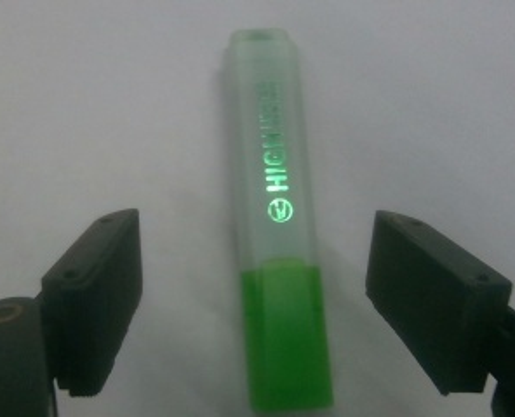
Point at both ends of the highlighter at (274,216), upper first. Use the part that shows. (257,28) and (290,410)
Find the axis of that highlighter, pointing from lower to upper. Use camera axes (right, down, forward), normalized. x=-0.07, y=-0.97, z=0.21
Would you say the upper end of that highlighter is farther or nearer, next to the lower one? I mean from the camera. Farther.
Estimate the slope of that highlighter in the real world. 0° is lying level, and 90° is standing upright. 1 deg.
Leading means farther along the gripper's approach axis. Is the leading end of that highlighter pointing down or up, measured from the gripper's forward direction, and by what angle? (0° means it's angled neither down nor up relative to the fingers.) Up by 59 deg.
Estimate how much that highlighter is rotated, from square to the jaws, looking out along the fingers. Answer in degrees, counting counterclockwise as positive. 4
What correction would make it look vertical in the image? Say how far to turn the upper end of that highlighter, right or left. Turn it right by 5 deg.
